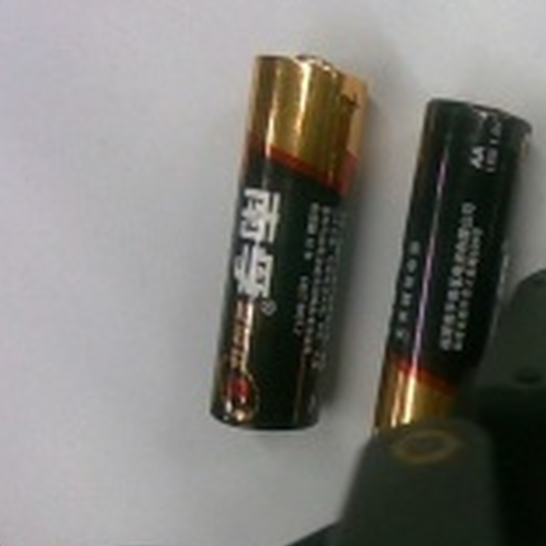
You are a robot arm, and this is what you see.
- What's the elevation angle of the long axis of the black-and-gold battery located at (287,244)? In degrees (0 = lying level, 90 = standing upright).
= 1 degree
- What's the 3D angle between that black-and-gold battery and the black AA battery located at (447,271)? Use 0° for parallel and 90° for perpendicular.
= 3 degrees
